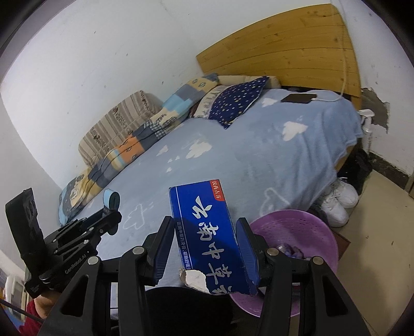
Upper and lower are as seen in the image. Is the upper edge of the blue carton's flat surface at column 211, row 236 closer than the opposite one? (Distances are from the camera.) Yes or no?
no
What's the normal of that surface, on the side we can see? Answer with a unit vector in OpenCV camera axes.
x=-0.01, y=-0.61, z=-0.80
